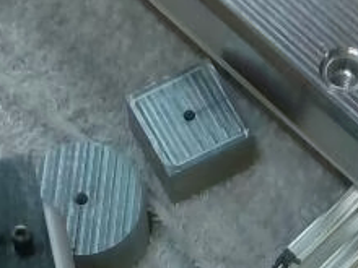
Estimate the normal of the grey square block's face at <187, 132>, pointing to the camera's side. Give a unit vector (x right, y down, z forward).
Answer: (-0.05, -0.50, -0.86)
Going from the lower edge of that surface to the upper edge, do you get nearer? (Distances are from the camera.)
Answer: Nope.
